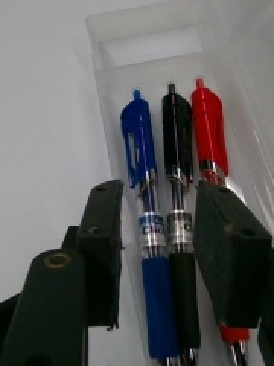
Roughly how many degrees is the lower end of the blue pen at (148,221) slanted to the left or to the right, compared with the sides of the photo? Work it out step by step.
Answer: Ends: lower (165,364); upper (133,90)
Result: to the right by 7 deg
